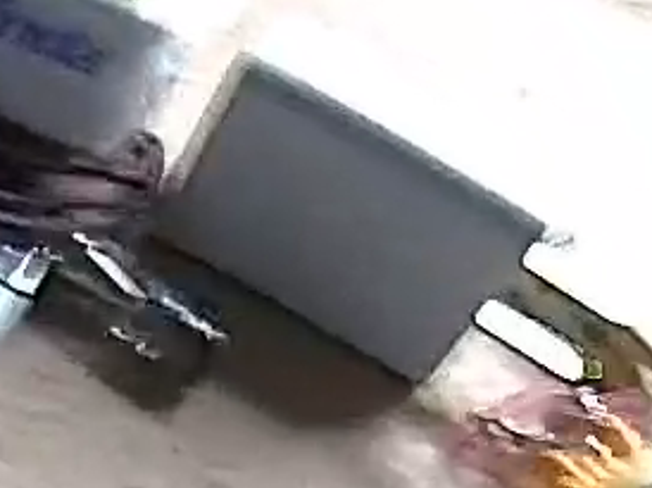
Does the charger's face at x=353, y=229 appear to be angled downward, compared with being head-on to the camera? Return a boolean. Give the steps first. Normal (right, down, forward): x=-0.23, y=0.44, z=-0.87
Result: true
